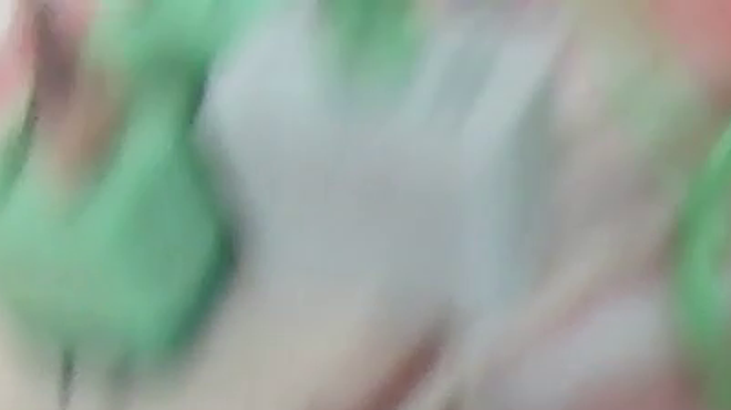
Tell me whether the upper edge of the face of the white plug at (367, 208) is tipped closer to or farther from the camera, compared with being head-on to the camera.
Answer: closer
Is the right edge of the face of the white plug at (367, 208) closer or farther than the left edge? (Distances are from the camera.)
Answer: closer
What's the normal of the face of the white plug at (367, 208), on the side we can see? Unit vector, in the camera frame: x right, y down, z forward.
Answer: (-0.42, 0.76, -0.50)
